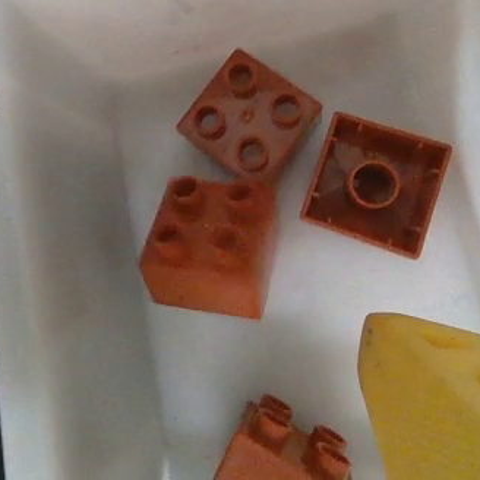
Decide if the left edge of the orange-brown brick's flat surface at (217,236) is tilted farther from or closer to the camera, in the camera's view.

Farther

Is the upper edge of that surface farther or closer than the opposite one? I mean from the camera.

Farther

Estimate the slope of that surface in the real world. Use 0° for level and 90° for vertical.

6 degrees

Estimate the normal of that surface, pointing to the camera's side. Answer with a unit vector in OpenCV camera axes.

[-0.14, -0.13, -0.98]

